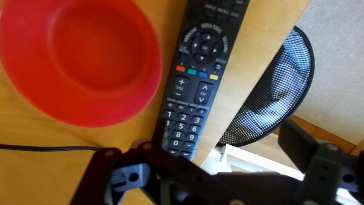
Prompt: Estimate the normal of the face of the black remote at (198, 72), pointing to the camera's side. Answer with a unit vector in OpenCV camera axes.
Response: (0.04, 0.39, -0.92)

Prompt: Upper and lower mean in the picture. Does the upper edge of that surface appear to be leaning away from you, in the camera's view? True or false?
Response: false

